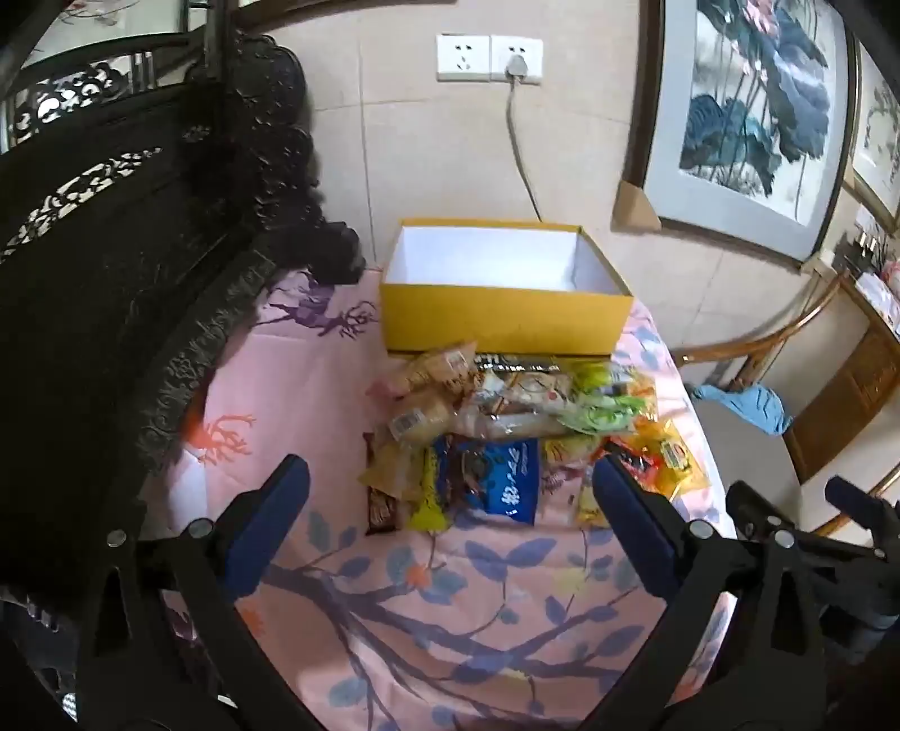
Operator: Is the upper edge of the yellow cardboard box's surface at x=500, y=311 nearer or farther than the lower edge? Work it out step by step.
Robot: Normal (right, down, forward): x=-0.02, y=0.72, z=-0.69
Result: Nearer.
